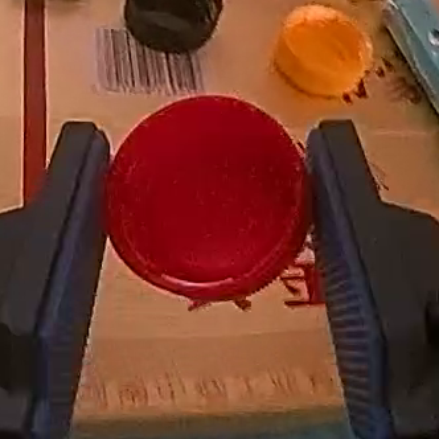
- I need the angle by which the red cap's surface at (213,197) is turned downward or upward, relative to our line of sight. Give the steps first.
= Normal (right, down, forward): x=-0.04, y=-0.08, z=-1.00
Result: Upward by 6 degrees.
